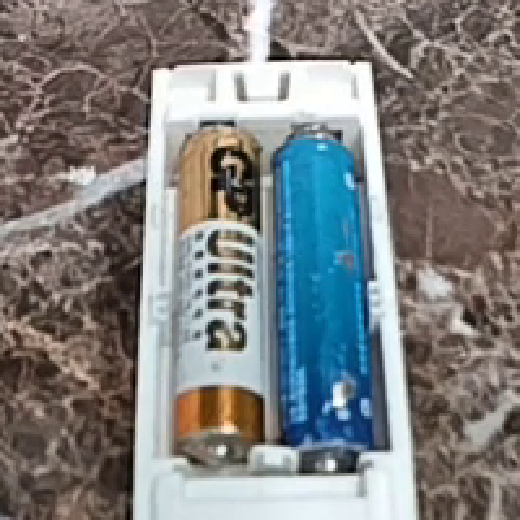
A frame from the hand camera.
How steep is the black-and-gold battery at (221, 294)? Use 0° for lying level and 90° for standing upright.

1°

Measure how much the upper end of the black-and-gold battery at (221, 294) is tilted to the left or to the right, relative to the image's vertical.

0°

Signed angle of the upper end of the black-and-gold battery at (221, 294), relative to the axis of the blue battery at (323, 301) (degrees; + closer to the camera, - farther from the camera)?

-2

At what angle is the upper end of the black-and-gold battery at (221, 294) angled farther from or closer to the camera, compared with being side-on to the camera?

34° farther

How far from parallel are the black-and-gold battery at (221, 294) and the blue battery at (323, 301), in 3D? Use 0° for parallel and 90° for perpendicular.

2°

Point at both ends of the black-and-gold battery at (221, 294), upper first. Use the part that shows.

(222, 126) and (221, 464)

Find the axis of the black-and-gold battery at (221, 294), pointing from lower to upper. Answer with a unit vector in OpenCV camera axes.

x=-0.02, y=-0.82, z=0.57

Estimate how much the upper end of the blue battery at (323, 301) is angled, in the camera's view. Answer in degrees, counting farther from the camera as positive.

32

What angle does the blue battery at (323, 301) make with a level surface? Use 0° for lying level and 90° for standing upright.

0°

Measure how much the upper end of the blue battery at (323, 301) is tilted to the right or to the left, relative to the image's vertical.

1° left

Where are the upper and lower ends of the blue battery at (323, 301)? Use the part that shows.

(318, 130) and (327, 471)

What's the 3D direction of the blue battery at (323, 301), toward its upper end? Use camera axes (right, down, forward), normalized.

x=0.01, y=-0.84, z=0.55

